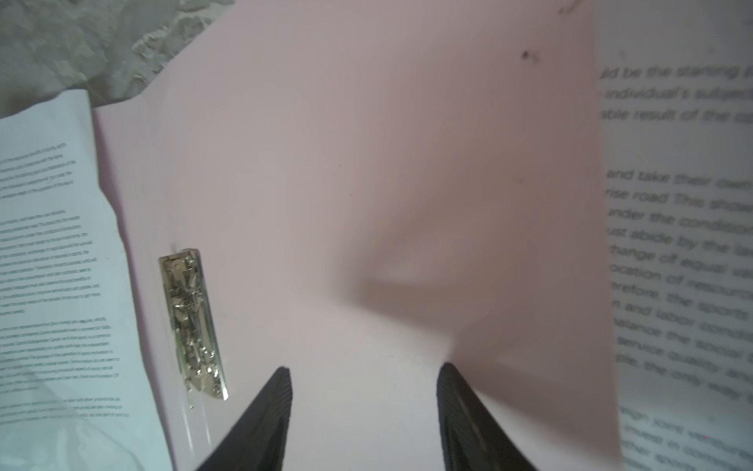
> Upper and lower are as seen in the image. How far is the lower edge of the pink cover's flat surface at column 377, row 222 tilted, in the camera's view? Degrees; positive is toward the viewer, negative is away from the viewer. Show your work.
Normal (right, down, forward): x=-0.31, y=0.18, z=-0.94
Result: -8
